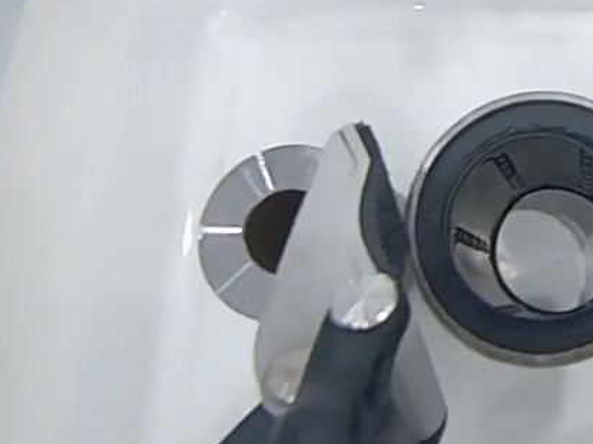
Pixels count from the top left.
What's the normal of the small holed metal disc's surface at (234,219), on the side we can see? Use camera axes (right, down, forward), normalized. (-0.38, -0.13, -0.92)
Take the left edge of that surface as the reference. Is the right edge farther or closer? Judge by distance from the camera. Closer.
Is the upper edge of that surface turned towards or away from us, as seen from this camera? Away from us.
